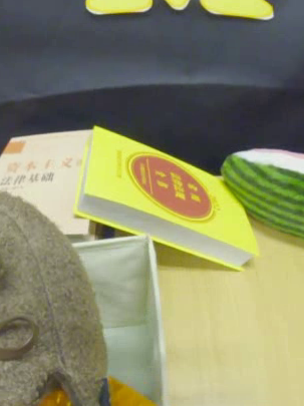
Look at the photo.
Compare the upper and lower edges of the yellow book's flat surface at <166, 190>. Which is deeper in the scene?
upper
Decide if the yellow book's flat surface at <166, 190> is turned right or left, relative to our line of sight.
right
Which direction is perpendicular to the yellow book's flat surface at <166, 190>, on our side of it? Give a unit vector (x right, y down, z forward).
[0.52, -0.67, -0.53]
